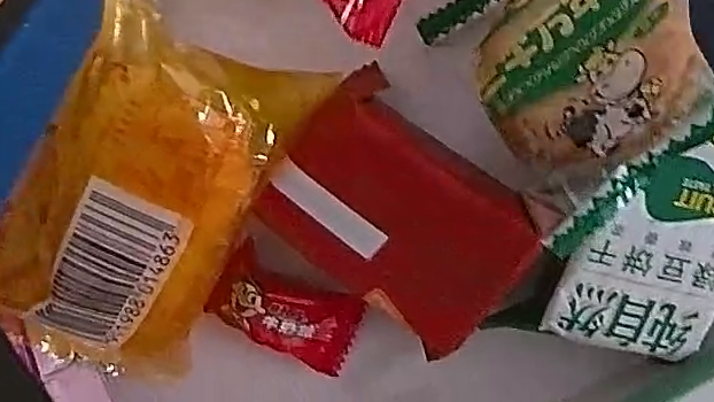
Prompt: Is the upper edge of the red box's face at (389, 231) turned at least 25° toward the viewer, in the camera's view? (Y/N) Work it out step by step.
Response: Normal (right, down, forward): (-0.28, 0.20, -0.94)
Result: N

